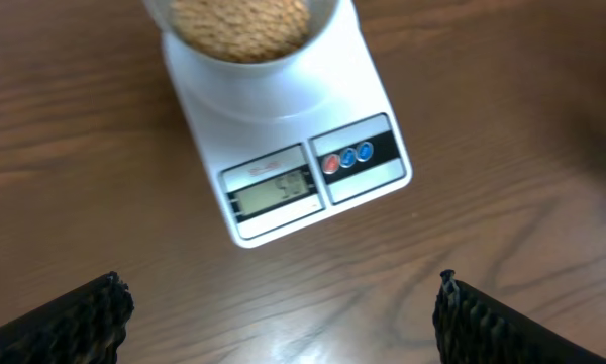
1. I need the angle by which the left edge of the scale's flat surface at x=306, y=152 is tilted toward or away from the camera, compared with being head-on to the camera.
Toward by 12°
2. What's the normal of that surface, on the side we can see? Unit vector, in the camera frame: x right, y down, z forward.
[0.20, 0.00, -0.98]
